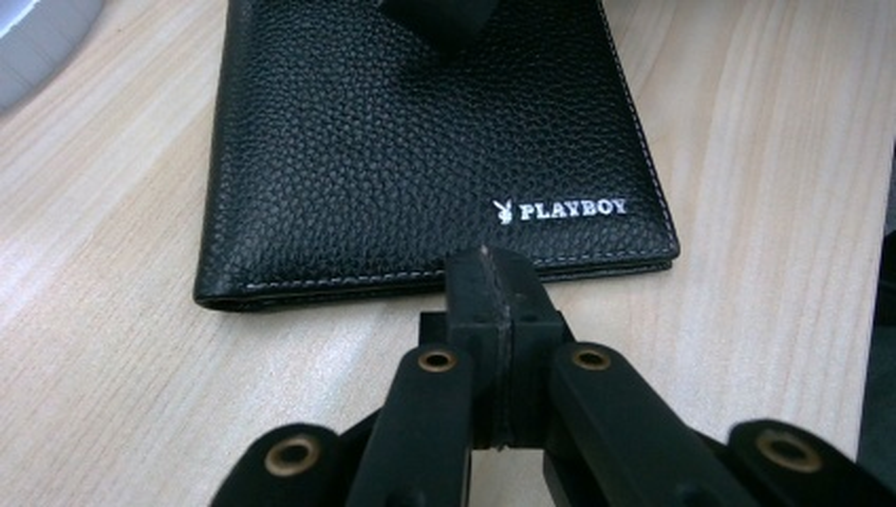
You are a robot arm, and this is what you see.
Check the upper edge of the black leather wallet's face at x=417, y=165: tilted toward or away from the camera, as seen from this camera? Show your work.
Normal (right, down, forward): x=0.04, y=-0.37, z=-0.93
Result: away
